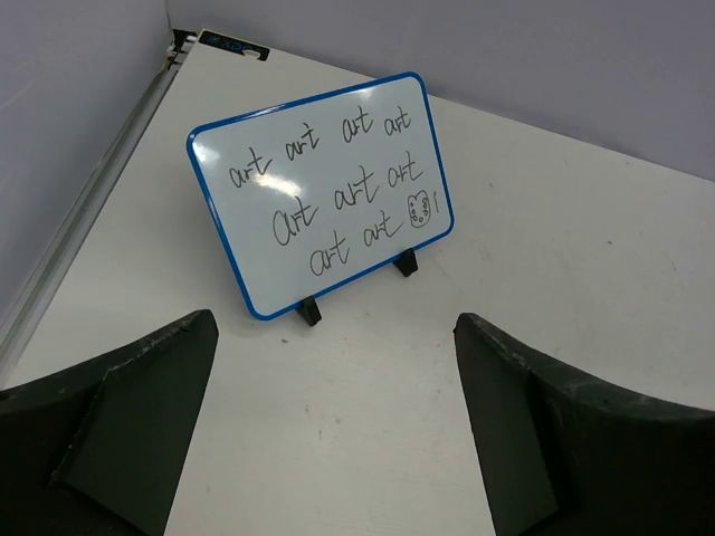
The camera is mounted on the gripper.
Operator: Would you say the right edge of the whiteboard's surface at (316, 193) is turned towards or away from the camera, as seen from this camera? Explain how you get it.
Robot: Normal (right, down, forward): (0.50, 0.13, -0.86)
Result: Away.
